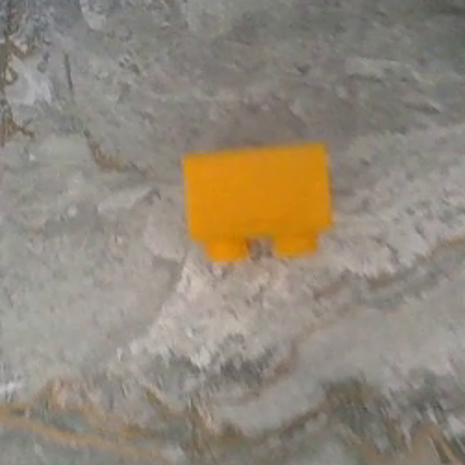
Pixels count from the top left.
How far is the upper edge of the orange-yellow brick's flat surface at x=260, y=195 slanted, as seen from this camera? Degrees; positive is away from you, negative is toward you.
4
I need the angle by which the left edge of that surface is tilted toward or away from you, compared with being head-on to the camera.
0°
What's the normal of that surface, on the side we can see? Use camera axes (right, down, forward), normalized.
x=-0.03, y=-0.01, z=-1.00
